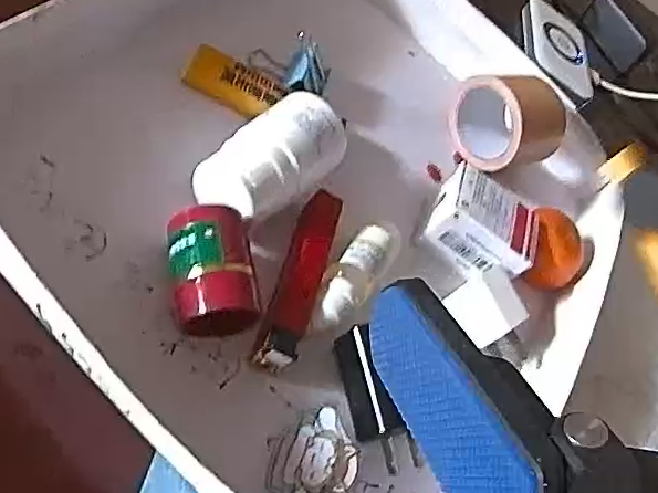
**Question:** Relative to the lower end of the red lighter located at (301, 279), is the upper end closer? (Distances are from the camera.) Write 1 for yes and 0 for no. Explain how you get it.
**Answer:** Ends: upper (328, 191); lower (271, 367)
Axis, lower to upper (right, down, forward): (0.20, -0.76, 0.62)
Result: 0

